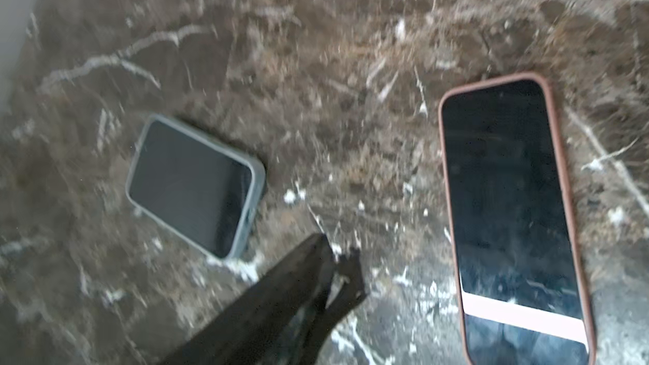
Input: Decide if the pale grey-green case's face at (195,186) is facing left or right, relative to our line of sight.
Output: left
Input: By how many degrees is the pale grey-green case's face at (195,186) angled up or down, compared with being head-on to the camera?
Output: 6 degrees down
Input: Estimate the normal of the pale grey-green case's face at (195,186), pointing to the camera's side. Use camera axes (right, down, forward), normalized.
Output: (-0.70, 0.10, -0.71)
